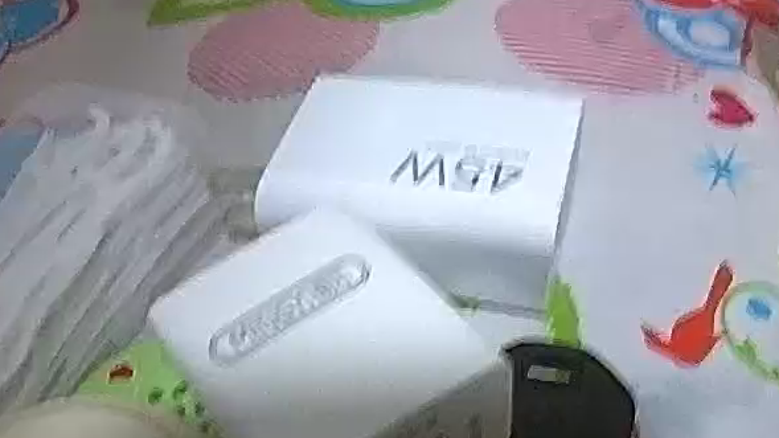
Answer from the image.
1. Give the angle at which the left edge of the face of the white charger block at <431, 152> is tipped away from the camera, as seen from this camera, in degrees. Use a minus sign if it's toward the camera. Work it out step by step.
Normal (right, down, forward): x=-0.11, y=-0.69, z=-0.72
Result: 6
